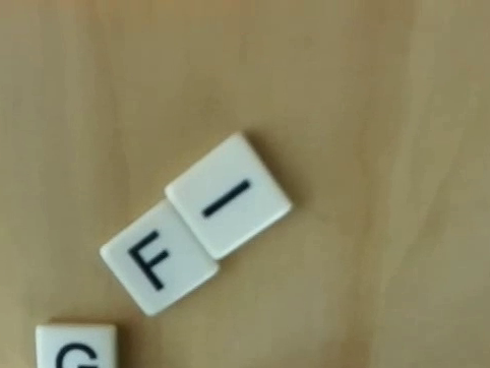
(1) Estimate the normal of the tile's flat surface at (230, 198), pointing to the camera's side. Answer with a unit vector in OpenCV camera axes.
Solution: (-0.02, 0.14, -0.99)
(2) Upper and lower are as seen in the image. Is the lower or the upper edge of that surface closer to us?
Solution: Upper.
